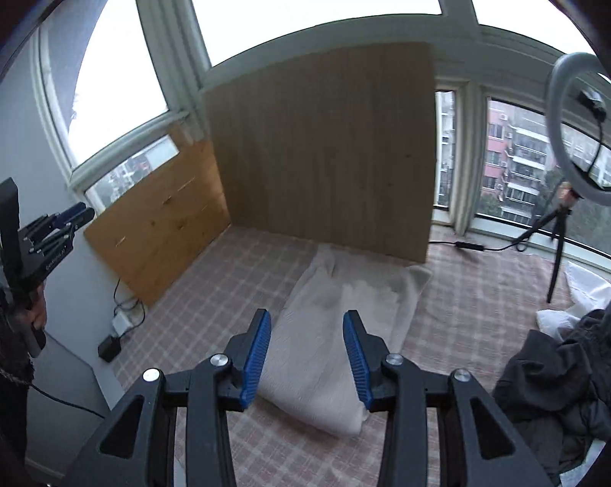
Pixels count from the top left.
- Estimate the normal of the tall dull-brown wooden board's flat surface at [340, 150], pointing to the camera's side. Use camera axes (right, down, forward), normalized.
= x=-0.50, y=0.49, z=-0.72
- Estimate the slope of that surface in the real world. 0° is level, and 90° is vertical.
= 79 degrees.
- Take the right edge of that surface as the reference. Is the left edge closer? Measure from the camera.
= Nope.
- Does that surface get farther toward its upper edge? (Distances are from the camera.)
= Nope.
